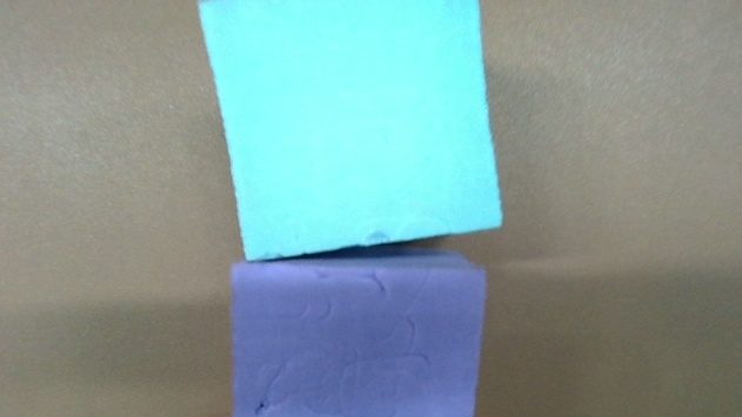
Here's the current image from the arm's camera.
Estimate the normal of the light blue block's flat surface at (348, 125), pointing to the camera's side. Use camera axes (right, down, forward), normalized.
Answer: x=-0.02, y=-0.01, z=-1.00
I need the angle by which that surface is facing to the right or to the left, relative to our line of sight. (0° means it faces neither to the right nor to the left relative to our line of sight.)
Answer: left by 4 degrees
